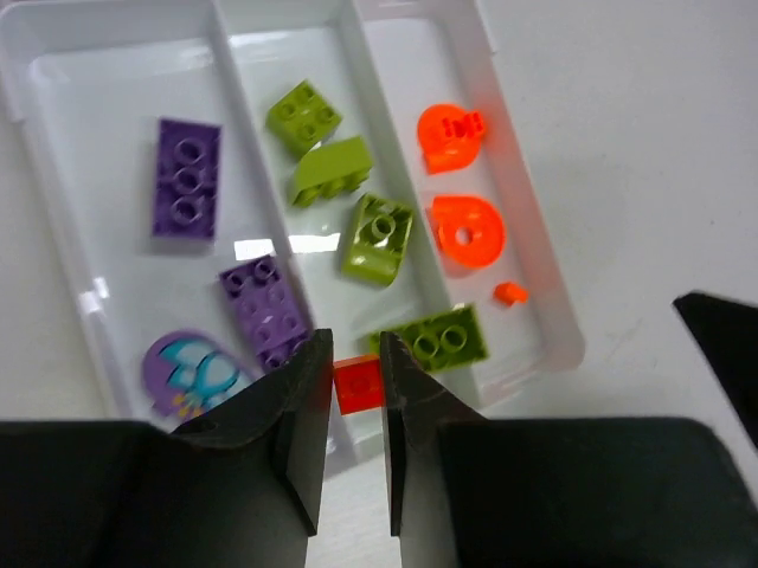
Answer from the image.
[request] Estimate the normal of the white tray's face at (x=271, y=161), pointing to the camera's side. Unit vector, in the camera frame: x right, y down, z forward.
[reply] x=0.32, y=-0.12, z=-0.94
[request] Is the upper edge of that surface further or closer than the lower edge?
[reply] Further
